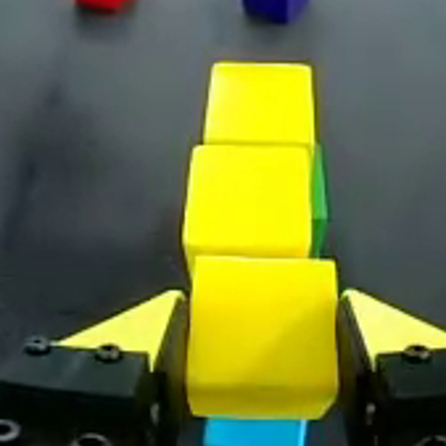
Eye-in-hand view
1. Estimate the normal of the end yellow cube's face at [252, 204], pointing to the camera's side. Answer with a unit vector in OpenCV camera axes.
[-0.04, -0.48, -0.88]
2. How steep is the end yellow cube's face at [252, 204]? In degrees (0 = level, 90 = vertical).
3 deg
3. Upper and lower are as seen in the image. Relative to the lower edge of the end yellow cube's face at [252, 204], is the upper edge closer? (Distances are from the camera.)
no
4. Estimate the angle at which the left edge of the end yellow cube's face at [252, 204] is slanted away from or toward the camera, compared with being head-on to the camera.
0 deg
